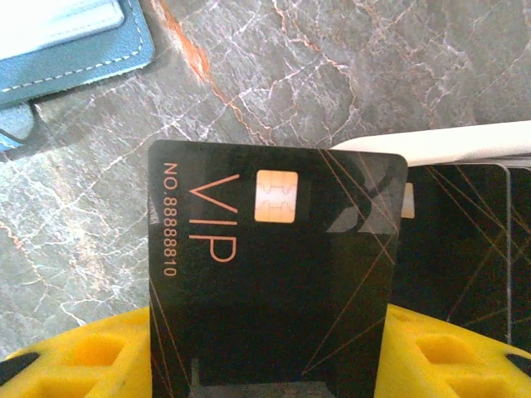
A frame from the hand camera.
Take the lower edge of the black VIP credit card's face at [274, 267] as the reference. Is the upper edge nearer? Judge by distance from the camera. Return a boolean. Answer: true
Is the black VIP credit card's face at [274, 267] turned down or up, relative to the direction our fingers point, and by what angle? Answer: 16 deg up
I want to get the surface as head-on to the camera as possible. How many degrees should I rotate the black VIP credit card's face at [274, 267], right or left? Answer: turn it 7 deg left
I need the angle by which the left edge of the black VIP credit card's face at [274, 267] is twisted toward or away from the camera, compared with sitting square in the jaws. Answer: 5 deg toward
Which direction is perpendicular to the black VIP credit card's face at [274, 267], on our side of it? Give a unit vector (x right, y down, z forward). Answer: (0.08, 0.18, -0.98)
